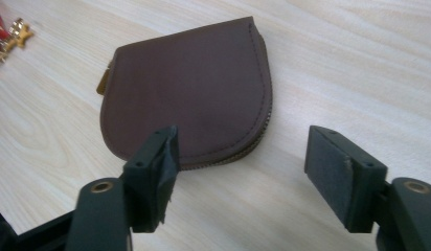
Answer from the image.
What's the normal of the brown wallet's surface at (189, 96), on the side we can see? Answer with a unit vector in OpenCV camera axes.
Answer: x=-0.29, y=-0.26, z=-0.92
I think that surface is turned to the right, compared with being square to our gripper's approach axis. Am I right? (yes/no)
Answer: no
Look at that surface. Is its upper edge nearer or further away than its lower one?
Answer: further away
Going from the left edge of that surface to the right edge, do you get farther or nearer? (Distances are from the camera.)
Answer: nearer
